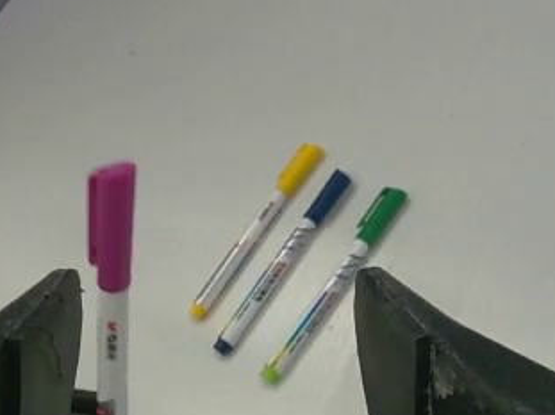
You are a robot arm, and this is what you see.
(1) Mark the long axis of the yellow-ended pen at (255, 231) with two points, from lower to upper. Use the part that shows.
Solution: (194, 317) and (316, 145)
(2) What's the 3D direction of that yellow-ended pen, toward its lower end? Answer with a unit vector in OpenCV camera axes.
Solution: x=-0.55, y=0.78, z=-0.28
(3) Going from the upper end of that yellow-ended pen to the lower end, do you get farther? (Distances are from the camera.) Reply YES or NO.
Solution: NO
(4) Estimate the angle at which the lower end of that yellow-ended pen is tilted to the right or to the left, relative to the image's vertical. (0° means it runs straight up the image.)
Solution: Left by 35 deg.
